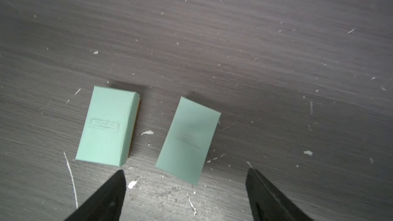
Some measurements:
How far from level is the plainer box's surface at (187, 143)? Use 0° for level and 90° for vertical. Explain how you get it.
Normal (right, down, forward): (0.03, -0.09, -1.00)
Up: (0.03, -0.09, -1.00)
Result: 0 degrees.
